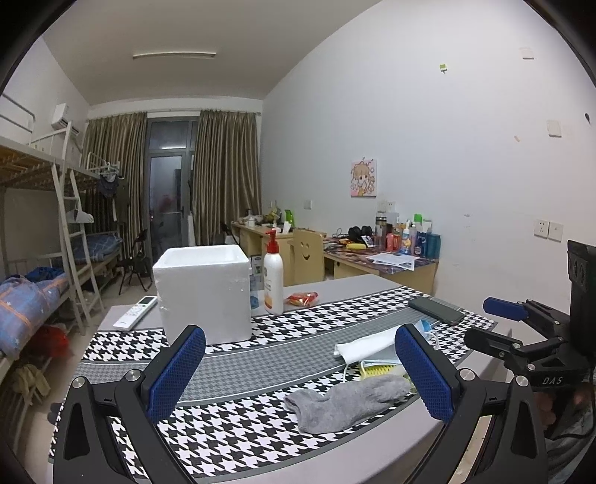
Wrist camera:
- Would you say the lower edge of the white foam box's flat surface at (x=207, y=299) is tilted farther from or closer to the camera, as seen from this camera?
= farther
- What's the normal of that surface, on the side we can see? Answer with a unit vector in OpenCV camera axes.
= [0.37, 0.16, -0.92]
